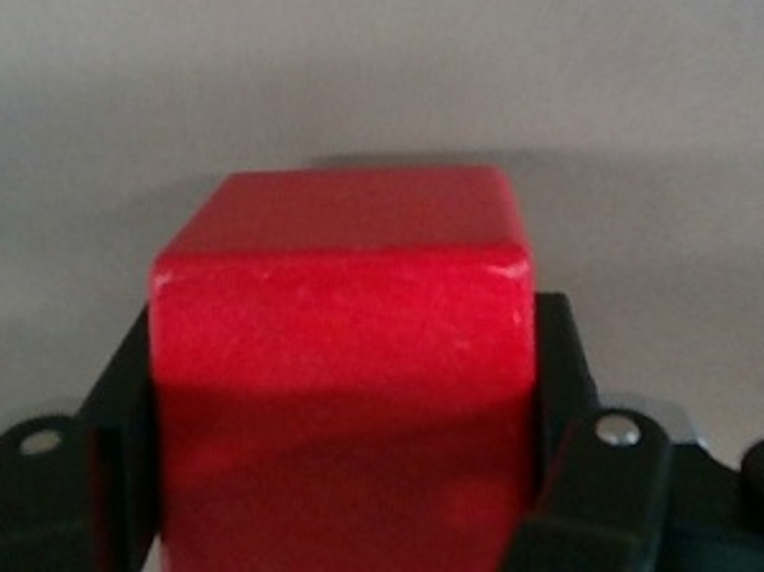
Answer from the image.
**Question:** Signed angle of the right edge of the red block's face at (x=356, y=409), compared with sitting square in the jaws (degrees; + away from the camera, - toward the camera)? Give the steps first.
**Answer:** Normal (right, down, forward): [-0.04, 0.33, -0.94]
Line between the fingertips: [1.00, -0.01, -0.05]
Result: 0

